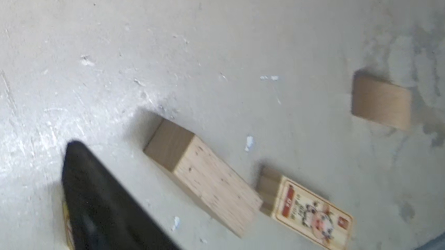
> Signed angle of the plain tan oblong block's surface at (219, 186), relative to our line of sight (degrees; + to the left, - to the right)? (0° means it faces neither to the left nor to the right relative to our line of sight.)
-42
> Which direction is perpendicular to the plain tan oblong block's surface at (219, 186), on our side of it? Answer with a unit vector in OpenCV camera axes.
x=0.66, y=0.23, z=-0.71
